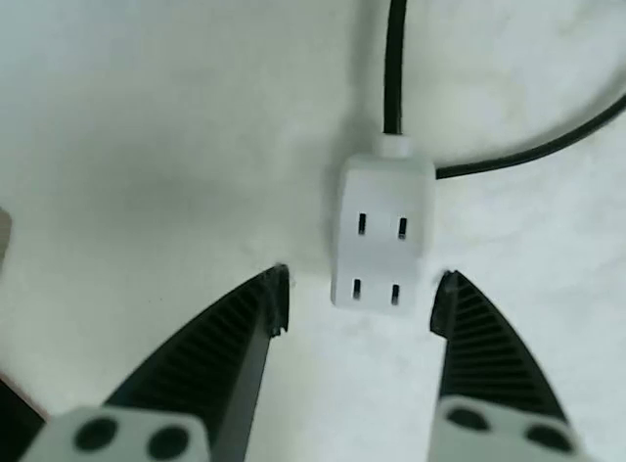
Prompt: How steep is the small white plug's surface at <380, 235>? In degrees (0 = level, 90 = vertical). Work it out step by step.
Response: Normal (right, down, forward): (-0.08, 0.29, -0.95)
Up: (0.00, 0.35, -0.94)
Result: 6 deg

